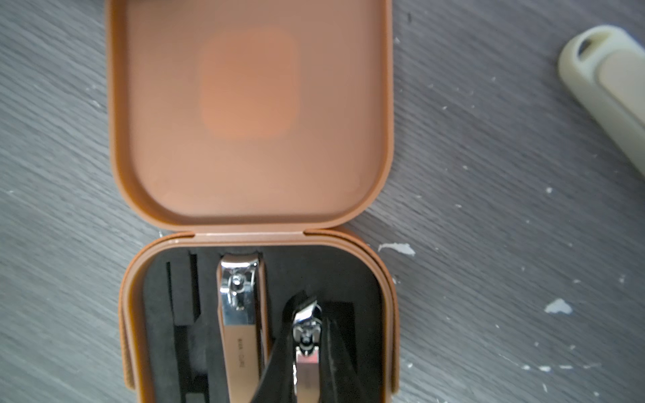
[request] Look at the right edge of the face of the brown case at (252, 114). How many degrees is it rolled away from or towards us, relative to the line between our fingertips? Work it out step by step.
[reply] Normal (right, down, forward): x=-0.01, y=0.07, z=-1.00
Line between the fingertips: x=1.00, y=0.01, z=0.03
Result: 2 deg towards
